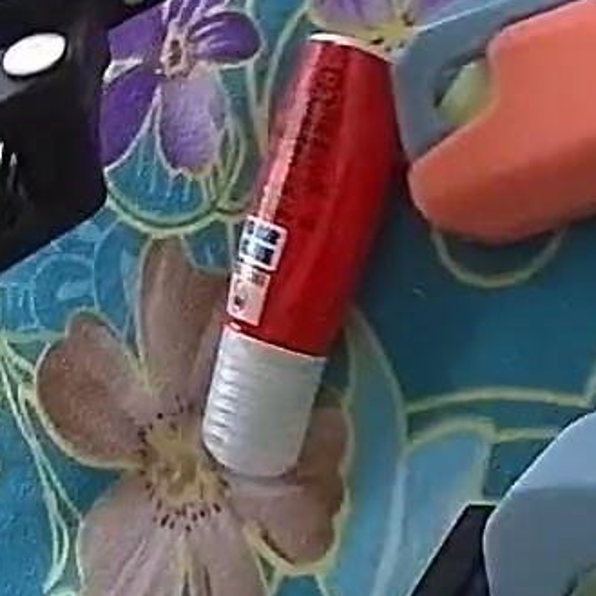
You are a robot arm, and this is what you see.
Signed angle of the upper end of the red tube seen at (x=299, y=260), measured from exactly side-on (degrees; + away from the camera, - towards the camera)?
-6
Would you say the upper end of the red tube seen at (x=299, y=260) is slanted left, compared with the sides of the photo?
No
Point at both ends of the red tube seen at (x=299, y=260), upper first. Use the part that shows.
(x=370, y=46) and (x=241, y=478)
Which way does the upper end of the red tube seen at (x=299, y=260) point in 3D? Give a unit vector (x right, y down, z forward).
[0.29, -0.95, -0.14]
